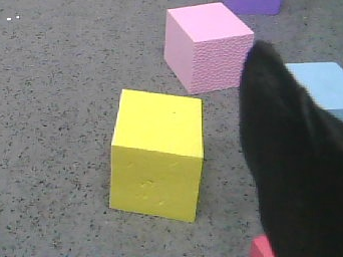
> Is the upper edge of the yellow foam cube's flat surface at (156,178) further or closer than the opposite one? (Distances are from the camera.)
Closer
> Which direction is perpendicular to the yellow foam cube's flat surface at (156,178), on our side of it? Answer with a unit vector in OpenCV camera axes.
x=-0.07, y=0.67, z=-0.74
